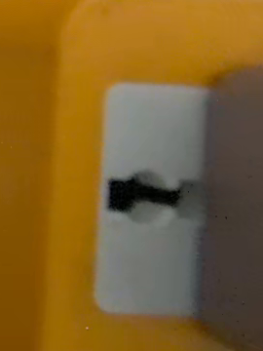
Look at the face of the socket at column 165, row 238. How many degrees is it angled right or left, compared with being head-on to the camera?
47 deg right
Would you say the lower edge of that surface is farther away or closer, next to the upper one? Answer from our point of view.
farther away
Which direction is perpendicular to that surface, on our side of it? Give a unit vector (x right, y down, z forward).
(0.71, 0.15, -0.69)
